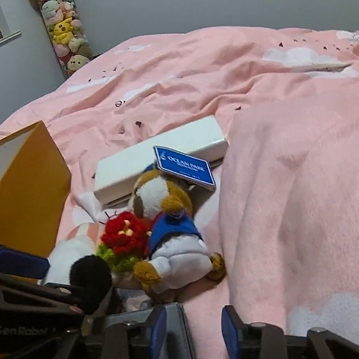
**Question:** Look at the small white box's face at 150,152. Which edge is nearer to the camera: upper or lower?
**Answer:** lower

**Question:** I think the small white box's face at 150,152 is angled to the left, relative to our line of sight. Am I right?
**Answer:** yes

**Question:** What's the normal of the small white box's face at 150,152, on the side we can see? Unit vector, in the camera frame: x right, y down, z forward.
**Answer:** [-0.33, -0.68, -0.66]

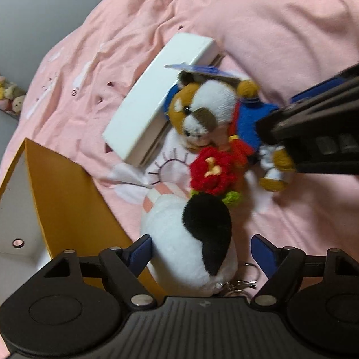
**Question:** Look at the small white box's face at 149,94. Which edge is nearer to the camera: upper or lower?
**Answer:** lower

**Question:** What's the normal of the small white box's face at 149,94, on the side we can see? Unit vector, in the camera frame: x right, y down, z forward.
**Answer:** [-0.51, -0.17, -0.84]

